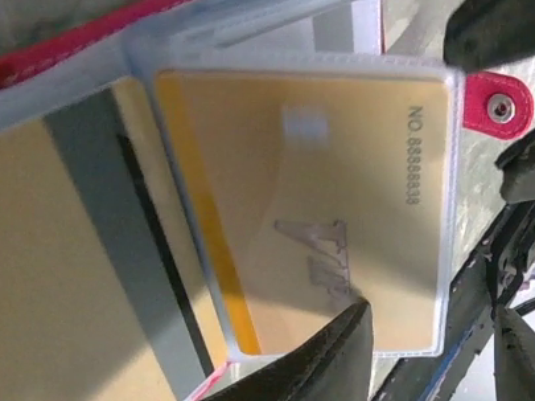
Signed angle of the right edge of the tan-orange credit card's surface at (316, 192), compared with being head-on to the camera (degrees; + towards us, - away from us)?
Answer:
9
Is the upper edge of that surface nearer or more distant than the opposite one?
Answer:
Nearer
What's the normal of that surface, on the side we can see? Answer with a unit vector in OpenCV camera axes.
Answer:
(-0.19, 0.59, -0.78)
